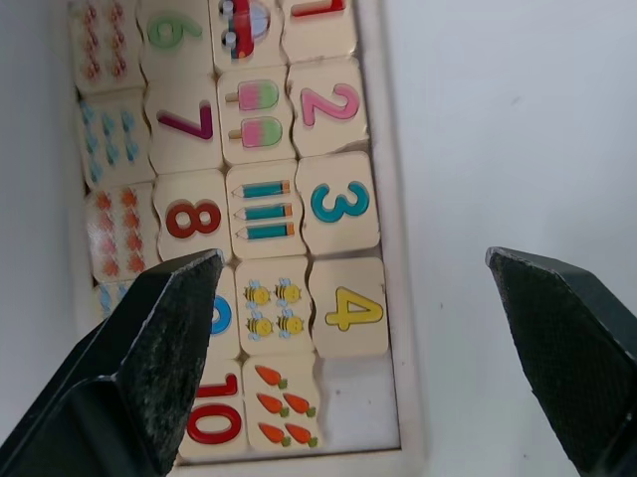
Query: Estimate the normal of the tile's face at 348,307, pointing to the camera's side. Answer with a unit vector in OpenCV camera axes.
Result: (0.00, 0.01, -1.00)
